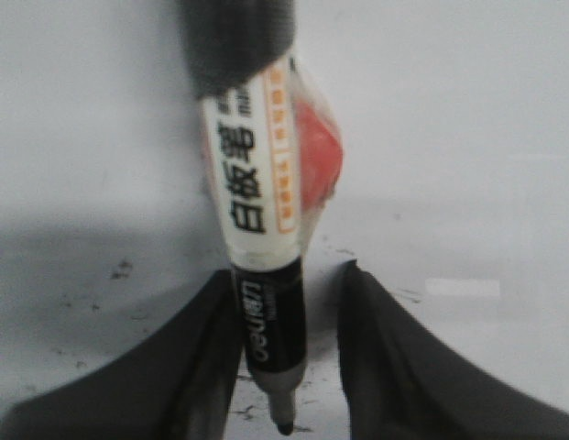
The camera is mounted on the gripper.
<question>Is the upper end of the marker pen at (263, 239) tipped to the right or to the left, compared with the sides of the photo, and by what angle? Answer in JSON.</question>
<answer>{"direction": "left", "degrees": 7}</answer>
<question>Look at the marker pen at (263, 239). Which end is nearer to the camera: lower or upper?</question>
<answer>upper</answer>
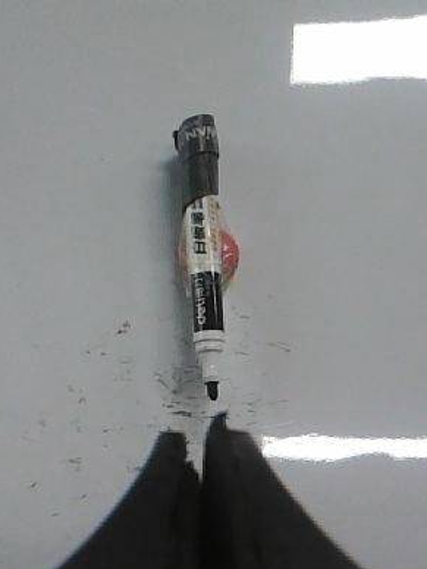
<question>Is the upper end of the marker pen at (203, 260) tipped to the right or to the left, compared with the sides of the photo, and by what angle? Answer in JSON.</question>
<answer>{"direction": "left", "degrees": 4}</answer>
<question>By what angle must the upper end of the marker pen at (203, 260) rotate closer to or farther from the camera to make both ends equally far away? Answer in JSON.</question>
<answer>{"turn": "closer", "degrees": 16}</answer>
